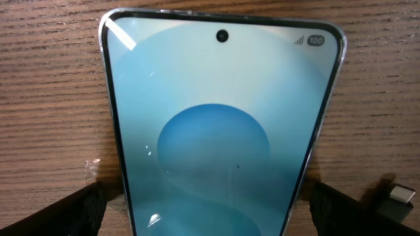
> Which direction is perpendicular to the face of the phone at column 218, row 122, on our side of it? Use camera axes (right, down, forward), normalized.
x=-0.01, y=0.45, z=-0.89
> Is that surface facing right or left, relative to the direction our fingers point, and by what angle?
0 degrees.
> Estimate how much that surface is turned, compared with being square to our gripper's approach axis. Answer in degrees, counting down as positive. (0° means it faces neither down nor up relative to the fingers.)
1
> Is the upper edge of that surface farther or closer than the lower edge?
Closer.
